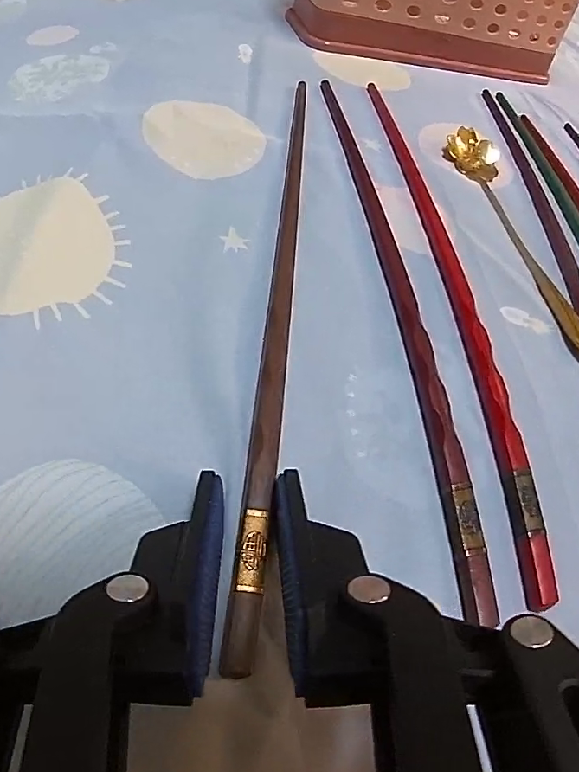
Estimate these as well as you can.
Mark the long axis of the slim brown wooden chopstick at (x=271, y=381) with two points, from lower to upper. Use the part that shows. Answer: (x=235, y=679) and (x=302, y=81)
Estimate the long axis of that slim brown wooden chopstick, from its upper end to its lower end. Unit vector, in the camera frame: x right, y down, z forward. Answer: x=-0.08, y=0.86, z=-0.50
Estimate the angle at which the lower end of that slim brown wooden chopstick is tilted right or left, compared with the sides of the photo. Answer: 6° left
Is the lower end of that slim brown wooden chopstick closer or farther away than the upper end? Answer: closer
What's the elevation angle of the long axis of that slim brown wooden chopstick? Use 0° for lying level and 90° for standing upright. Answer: 1°
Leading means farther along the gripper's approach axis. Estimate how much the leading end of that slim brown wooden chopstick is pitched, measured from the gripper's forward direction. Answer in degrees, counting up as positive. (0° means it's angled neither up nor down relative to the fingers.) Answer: 41
